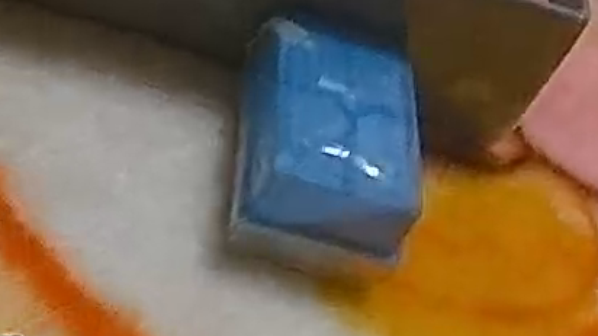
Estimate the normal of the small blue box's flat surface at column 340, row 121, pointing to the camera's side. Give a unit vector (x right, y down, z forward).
[0.34, -0.53, -0.78]
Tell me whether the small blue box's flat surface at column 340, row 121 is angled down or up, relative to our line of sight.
up
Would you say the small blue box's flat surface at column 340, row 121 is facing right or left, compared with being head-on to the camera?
right
